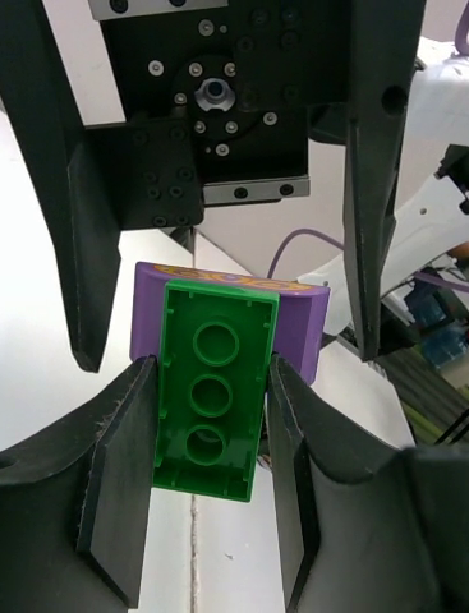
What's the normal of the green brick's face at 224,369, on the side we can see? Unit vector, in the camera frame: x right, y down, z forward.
(-0.12, 0.21, -0.97)
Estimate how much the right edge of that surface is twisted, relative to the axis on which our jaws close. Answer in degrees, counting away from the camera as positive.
-7
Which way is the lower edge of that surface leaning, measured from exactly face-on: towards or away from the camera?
away
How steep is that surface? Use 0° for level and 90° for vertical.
78°
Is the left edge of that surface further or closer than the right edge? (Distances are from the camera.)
further
